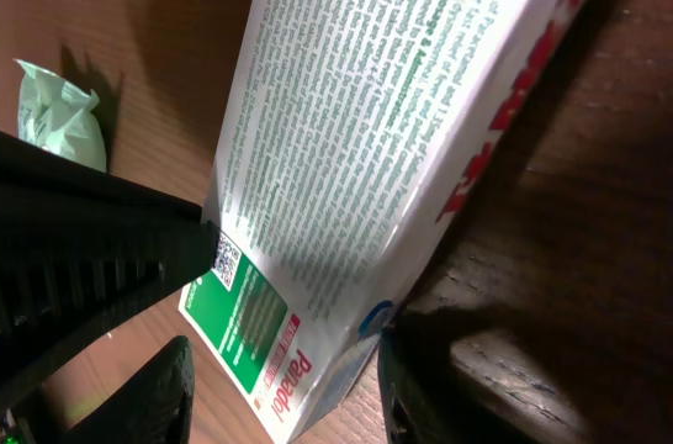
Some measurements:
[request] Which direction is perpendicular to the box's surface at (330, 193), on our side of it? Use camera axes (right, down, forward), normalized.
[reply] [-0.63, 0.17, -0.76]
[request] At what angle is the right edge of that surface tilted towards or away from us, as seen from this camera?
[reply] towards us by 40 degrees
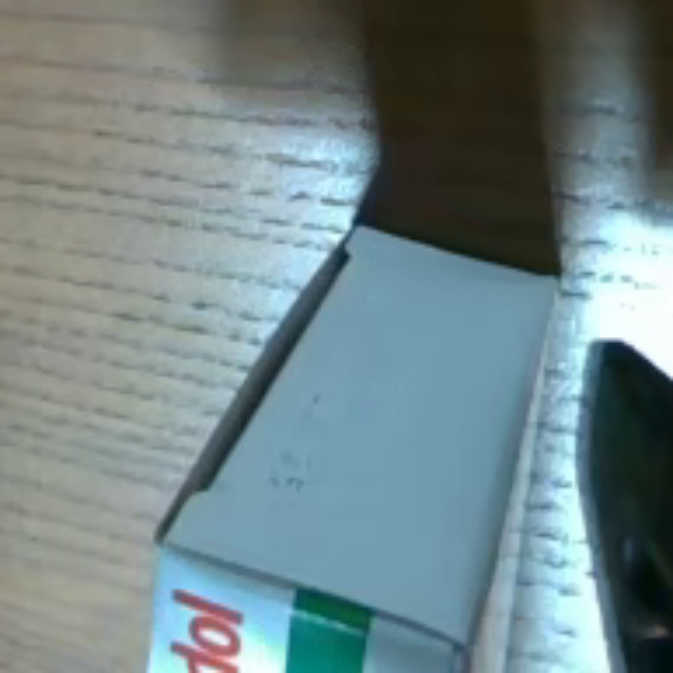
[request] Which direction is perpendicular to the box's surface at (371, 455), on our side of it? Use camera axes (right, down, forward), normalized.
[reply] [0.14, -0.81, -0.57]
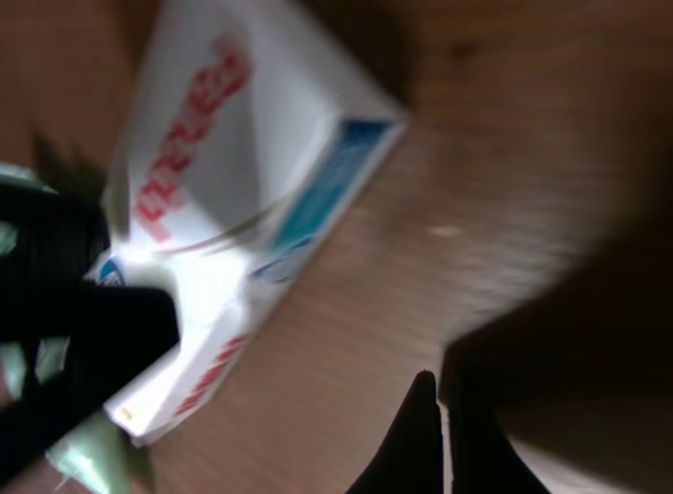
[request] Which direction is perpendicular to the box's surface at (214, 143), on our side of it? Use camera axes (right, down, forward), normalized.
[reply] [-0.59, 0.19, -0.79]
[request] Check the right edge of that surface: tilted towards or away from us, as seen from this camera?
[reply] towards us
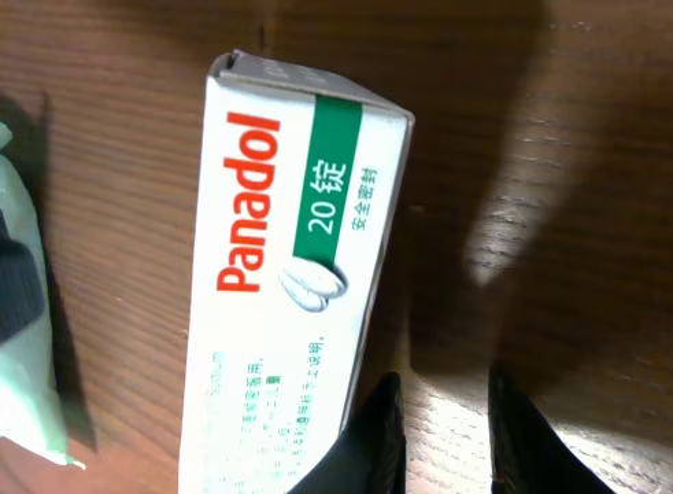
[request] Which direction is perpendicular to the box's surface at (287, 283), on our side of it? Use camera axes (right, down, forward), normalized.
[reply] [0.08, 0.39, -0.92]
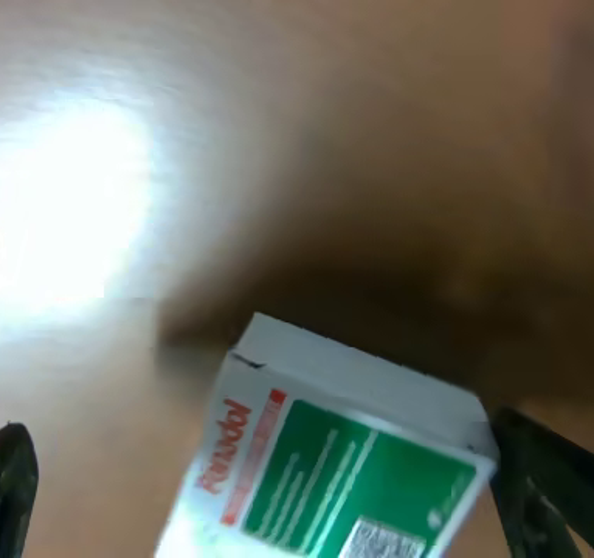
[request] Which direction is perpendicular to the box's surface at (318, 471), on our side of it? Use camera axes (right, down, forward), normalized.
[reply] [-0.05, 0.23, -0.97]
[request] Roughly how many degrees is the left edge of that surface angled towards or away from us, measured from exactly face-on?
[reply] away from us by 1 degree
